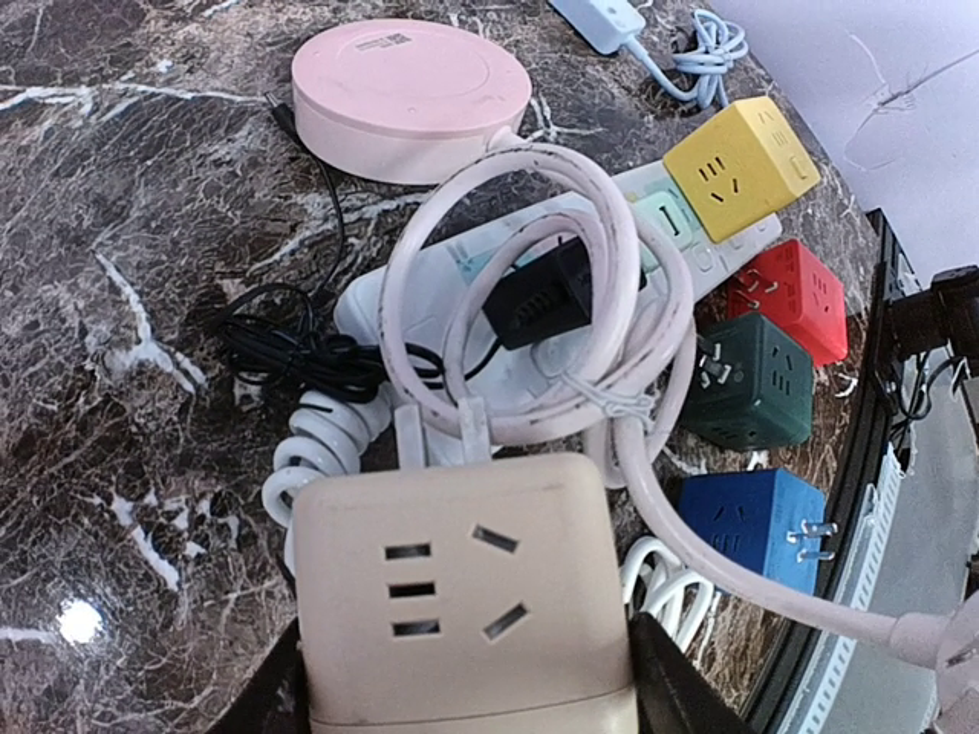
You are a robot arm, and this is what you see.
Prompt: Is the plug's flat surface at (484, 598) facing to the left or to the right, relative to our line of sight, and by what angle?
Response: to the right by 4°

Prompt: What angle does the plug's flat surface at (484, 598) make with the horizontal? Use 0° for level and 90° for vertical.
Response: 24°

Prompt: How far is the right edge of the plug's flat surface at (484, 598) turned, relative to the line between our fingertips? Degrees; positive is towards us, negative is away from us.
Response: -4

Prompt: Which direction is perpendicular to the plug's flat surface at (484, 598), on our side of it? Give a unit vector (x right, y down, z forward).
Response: [0.07, -0.40, -0.91]

